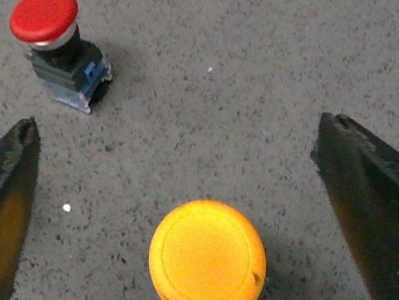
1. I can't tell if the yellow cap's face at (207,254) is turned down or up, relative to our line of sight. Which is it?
up
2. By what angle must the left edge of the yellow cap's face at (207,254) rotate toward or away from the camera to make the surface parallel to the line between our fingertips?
turn it 13 degrees toward the camera
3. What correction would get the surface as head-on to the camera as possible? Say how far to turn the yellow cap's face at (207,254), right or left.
turn it 4 degrees right
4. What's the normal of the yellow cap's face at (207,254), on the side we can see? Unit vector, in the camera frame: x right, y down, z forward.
[-0.09, -0.46, -0.88]
